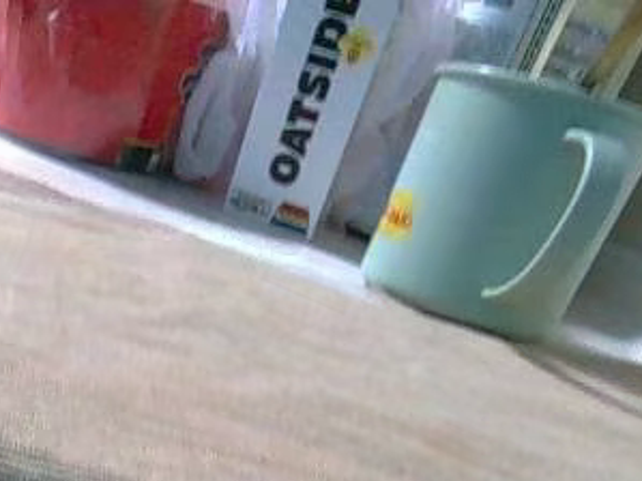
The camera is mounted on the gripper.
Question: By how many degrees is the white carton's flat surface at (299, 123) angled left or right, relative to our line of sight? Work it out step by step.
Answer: Normal (right, down, forward): x=-0.20, y=0.22, z=-0.96
Result: 13° left

